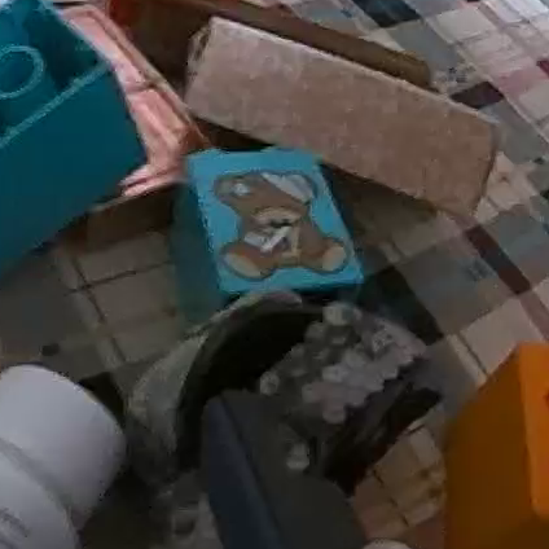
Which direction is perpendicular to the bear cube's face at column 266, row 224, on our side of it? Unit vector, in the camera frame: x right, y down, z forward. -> [0.24, -0.57, -0.79]
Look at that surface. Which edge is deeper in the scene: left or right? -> The right edge
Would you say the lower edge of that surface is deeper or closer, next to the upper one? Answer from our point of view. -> Closer
